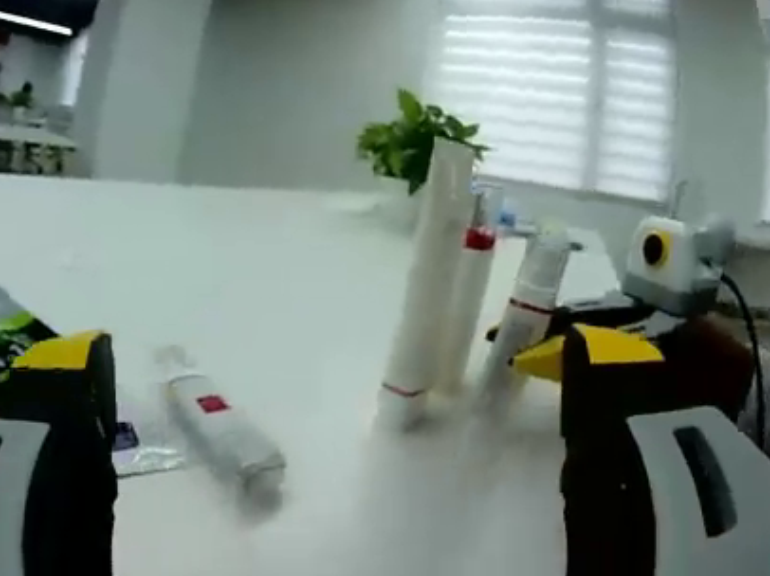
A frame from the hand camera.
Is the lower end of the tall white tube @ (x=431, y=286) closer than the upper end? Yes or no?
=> No.
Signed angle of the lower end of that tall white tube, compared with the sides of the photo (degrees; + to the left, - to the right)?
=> 12
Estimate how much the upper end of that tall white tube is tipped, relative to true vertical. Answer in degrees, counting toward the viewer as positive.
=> 0
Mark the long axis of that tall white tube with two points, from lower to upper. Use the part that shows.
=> (x=395, y=428) and (x=455, y=140)
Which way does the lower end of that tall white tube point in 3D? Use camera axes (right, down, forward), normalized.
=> [-0.16, 0.94, 0.30]
